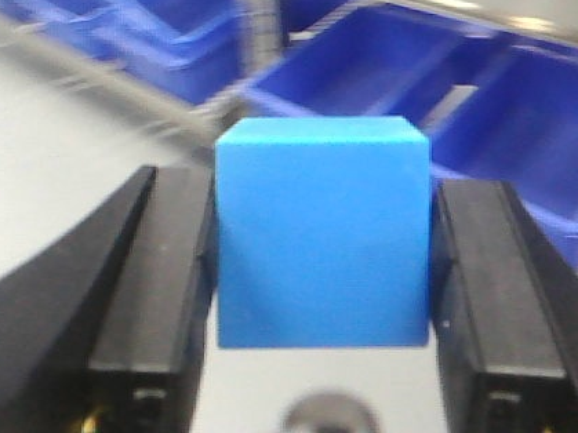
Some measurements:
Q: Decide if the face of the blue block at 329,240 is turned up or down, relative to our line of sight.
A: Down
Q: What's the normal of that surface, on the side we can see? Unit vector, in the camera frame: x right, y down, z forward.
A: x=-0.04, y=0.43, z=-0.90
